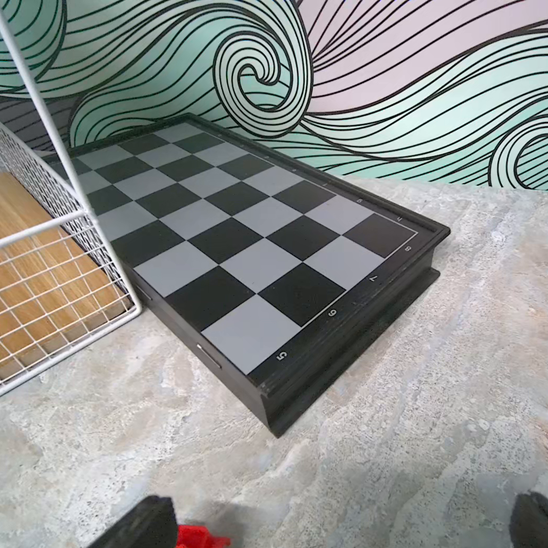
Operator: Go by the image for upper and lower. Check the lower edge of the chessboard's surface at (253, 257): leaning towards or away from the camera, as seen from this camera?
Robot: Towards the camera.
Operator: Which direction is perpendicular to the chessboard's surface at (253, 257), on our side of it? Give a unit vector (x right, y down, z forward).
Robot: [-0.11, -0.77, -0.62]
